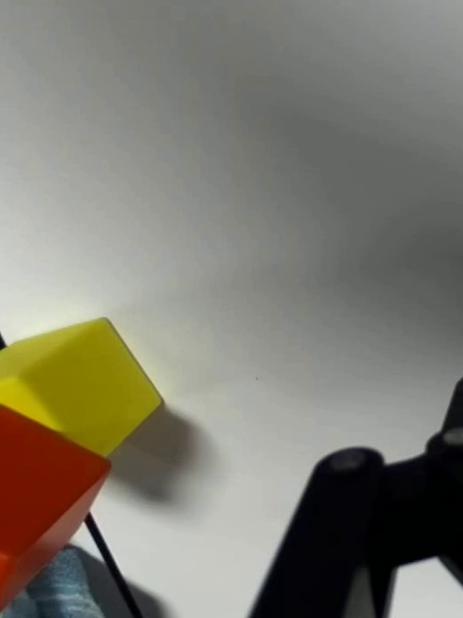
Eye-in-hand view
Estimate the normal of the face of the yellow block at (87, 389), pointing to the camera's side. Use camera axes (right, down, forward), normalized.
[0.78, -0.26, -0.57]
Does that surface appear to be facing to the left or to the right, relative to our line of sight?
right
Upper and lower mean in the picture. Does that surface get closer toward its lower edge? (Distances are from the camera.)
yes
